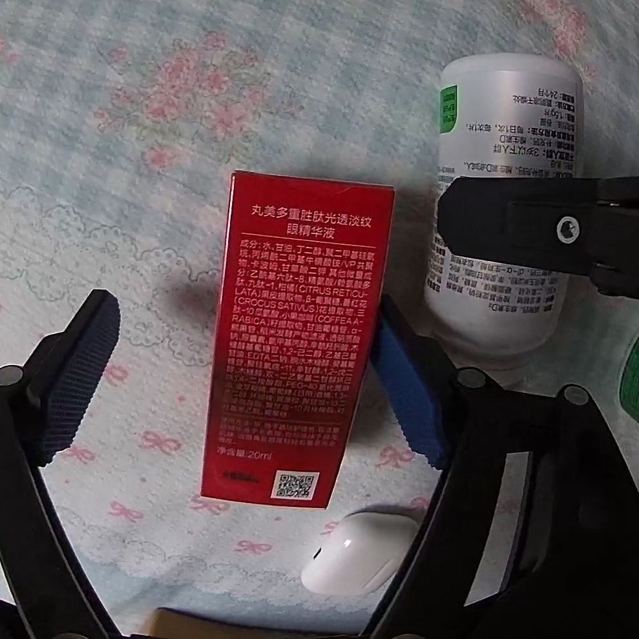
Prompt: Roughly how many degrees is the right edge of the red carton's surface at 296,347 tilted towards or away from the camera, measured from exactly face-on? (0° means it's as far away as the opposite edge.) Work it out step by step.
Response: Normal (right, down, forward): [0.12, 0.30, -0.95]
Result: away from the camera by 4 degrees

